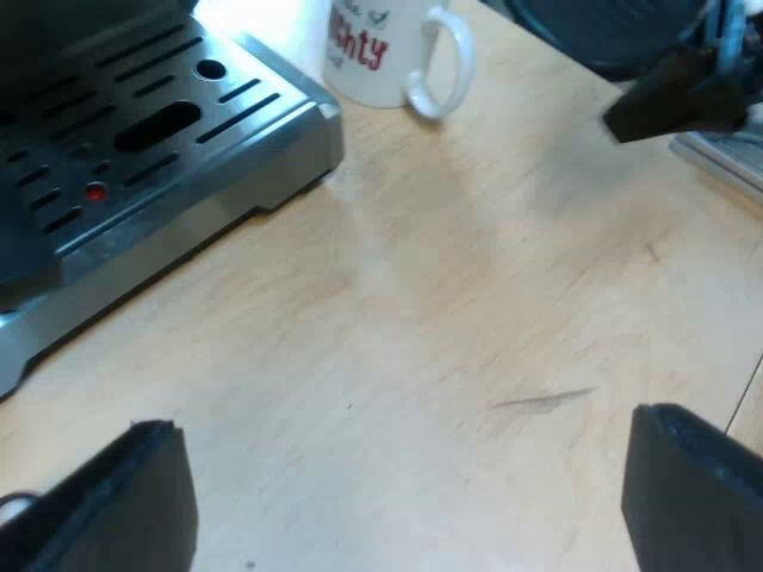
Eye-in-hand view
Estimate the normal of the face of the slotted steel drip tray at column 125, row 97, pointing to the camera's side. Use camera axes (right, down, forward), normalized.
x=0.21, y=-0.58, z=-0.79
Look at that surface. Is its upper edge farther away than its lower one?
yes
